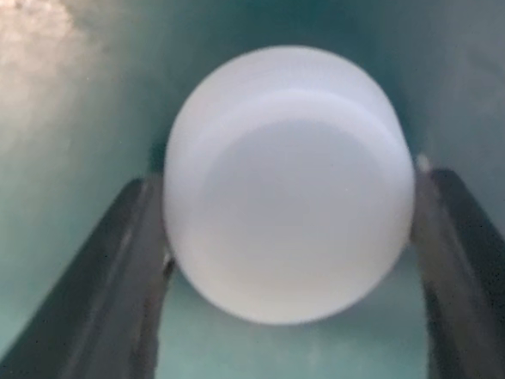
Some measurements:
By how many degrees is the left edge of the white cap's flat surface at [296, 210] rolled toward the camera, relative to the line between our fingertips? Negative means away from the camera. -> 3
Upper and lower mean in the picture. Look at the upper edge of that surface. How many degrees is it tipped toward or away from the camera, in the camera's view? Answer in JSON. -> {"direction": "toward", "degrees": 34}
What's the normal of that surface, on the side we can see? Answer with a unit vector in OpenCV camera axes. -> [0.02, 0.53, -0.85]
